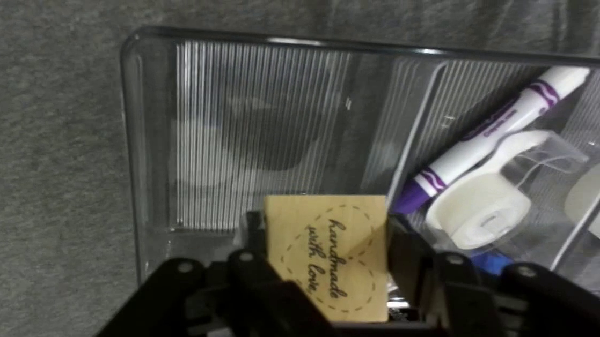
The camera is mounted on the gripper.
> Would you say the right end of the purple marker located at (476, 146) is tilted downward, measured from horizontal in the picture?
No
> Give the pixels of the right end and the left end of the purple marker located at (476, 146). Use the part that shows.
(582, 63) and (392, 211)
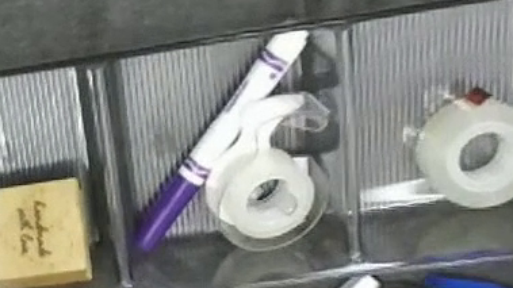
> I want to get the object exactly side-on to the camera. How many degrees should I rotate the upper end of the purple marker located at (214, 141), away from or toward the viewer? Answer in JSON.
{"turn": "away", "degrees": 7}
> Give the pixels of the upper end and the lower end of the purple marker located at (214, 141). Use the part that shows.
(299, 26) and (135, 250)
